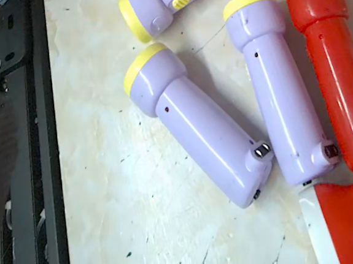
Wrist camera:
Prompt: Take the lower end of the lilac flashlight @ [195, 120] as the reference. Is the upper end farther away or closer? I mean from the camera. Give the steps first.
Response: Ends: upper [136, 57]; lower [261, 191]
Axis, lower to upper (right, down, forward): [-0.69, -0.64, 0.33]
Result: farther away

